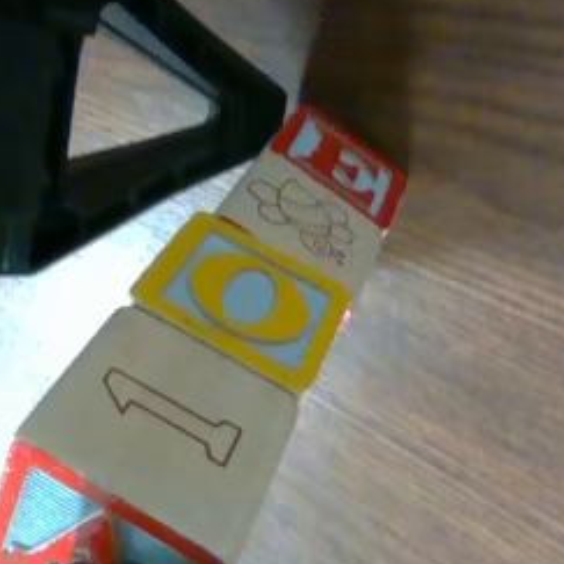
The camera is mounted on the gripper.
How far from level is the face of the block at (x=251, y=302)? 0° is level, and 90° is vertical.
81°
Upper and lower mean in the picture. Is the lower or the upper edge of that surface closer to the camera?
lower
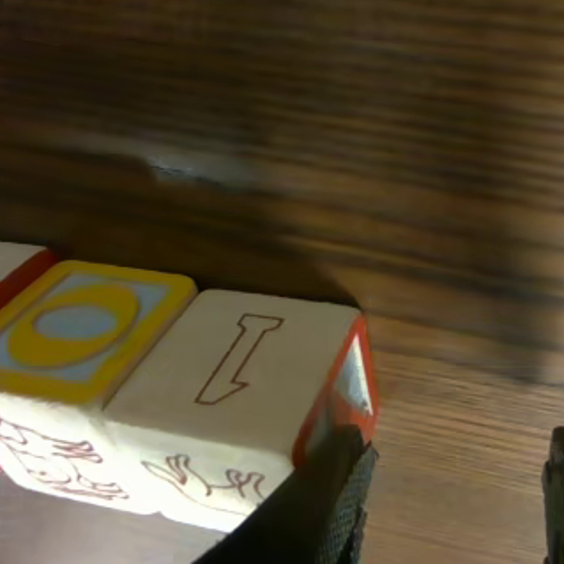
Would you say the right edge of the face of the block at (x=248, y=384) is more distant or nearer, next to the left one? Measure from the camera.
nearer
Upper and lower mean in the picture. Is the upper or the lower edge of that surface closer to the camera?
lower
